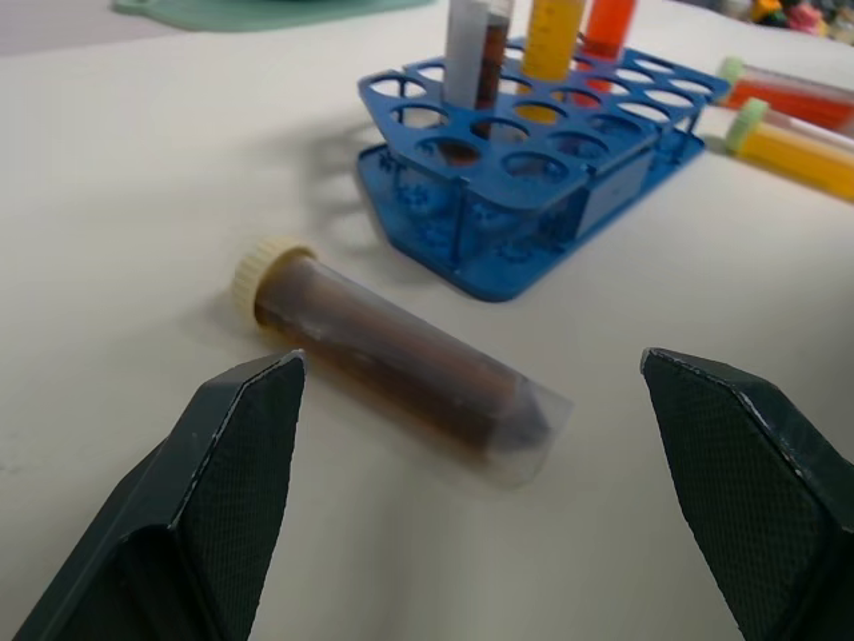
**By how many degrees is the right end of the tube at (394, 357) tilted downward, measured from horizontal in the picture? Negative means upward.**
32

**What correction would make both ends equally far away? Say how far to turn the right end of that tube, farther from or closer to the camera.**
turn it 21 deg farther from the camera

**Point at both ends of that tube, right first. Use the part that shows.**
(547, 451) and (241, 262)

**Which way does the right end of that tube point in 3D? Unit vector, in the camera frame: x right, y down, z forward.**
x=0.83, y=0.48, z=-0.30

